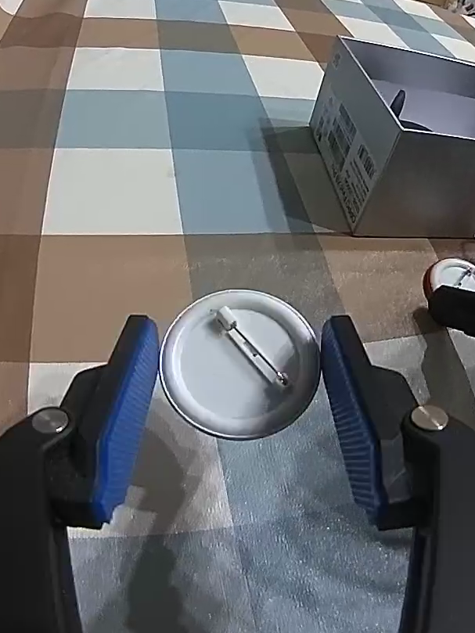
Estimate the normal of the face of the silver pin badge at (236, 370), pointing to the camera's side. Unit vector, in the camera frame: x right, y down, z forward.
[0.00, -0.34, -0.94]
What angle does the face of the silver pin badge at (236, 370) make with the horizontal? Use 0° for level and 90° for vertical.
17 degrees
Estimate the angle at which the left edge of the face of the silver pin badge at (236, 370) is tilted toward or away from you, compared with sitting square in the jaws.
1 degree away from me
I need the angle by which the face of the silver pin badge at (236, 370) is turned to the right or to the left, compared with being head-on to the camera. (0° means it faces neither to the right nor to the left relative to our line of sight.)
0 degrees
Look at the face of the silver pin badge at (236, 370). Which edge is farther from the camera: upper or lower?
the upper edge
